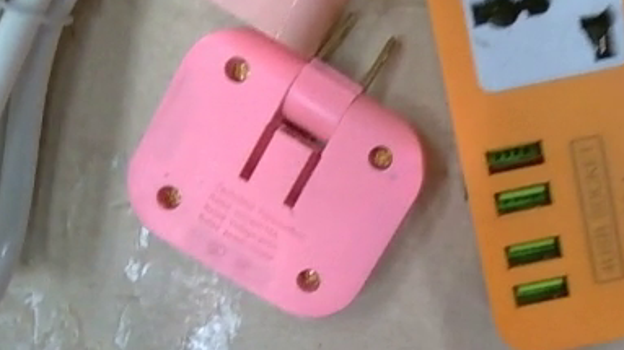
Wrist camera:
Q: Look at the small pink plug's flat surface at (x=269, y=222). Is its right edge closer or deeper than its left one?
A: closer
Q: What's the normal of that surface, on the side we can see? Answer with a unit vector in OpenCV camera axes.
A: x=-0.22, y=0.06, z=-0.97
